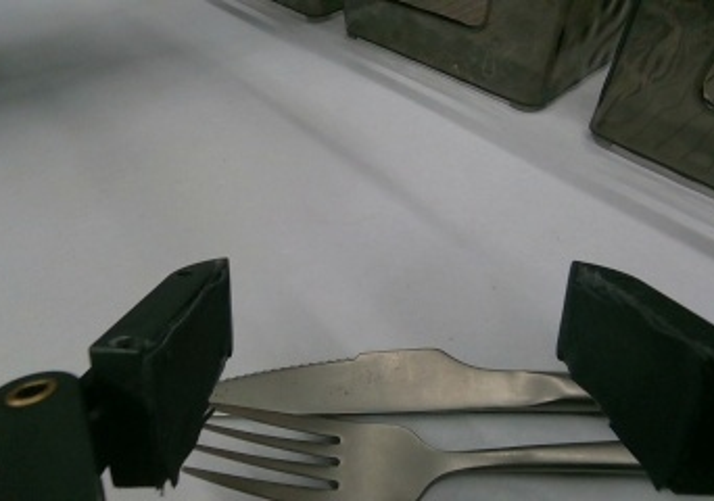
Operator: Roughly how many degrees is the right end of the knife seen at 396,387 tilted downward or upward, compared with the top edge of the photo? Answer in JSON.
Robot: {"direction": "none", "degrees": 0}
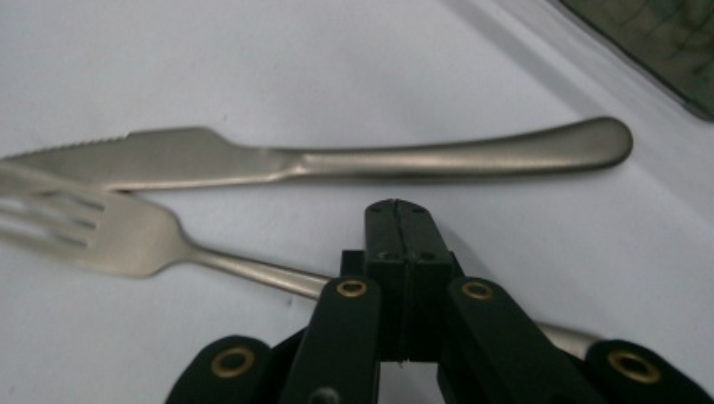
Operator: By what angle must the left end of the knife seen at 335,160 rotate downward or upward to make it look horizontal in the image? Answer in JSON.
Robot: {"turn": "up", "degrees": 1}
